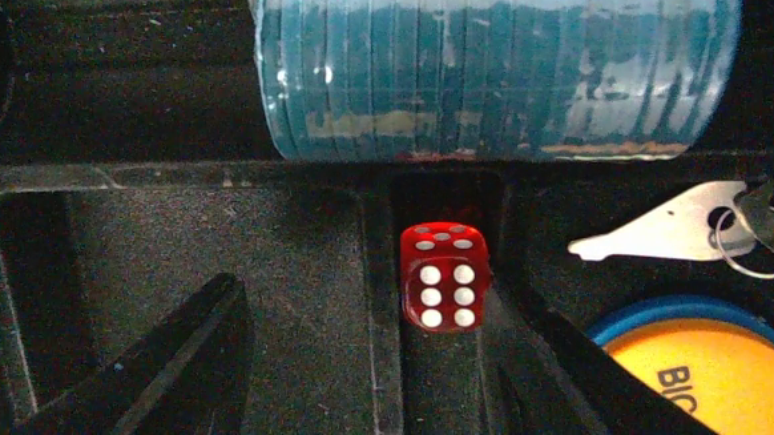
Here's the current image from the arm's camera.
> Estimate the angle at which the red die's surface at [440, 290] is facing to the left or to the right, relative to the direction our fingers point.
Left by 9 deg.
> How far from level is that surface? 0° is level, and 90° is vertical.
5 deg.
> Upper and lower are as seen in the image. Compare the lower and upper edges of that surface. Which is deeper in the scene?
Lower.
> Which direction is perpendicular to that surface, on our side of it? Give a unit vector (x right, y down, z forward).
(-0.12, 0.39, -0.91)
